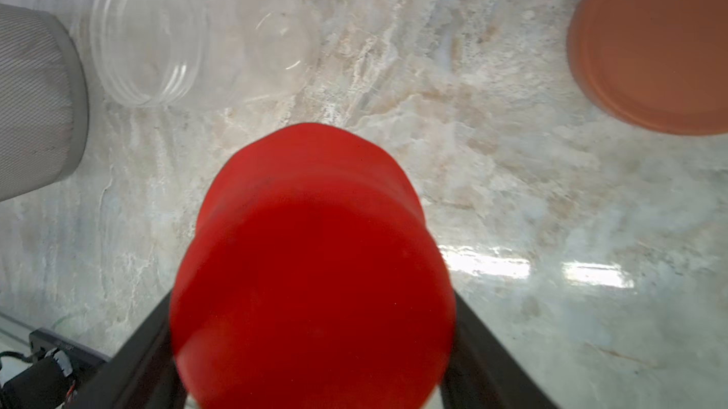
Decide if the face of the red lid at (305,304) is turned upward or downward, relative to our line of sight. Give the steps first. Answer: Normal (right, down, forward): (0.15, 0.39, -0.91)
Result: Down
